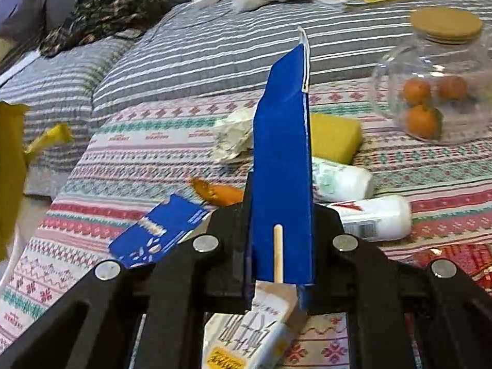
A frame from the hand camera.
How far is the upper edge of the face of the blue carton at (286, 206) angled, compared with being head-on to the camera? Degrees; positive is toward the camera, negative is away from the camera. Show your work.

Normal (right, down, forward): (-0.57, -0.21, -0.80)
Result: -10

